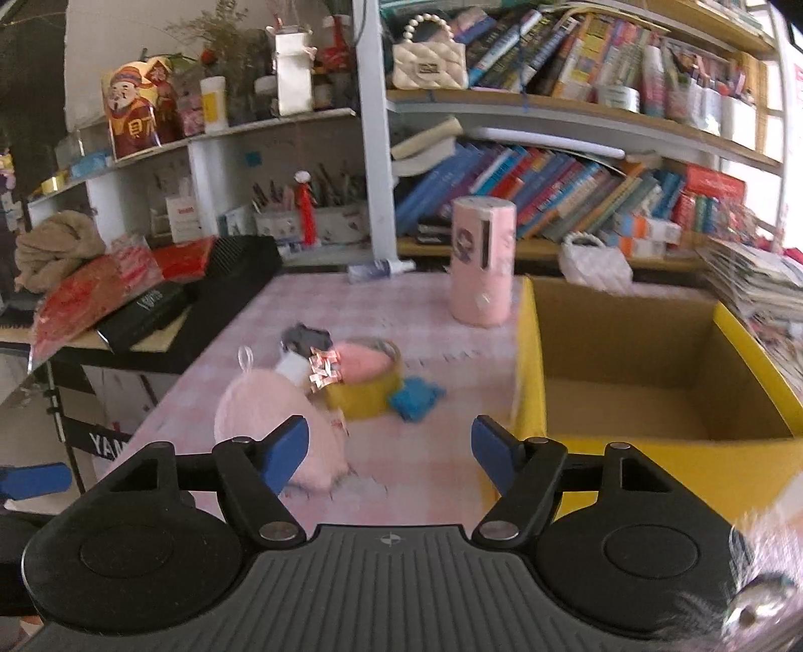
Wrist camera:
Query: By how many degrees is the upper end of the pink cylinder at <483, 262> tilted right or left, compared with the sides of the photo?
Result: right by 1°
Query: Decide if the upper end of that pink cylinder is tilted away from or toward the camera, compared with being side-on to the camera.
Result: toward
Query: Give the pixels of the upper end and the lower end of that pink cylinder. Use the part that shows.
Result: <483, 197> and <480, 326>
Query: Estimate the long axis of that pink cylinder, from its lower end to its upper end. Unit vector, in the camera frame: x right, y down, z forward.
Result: (-0.06, -0.87, -0.49)
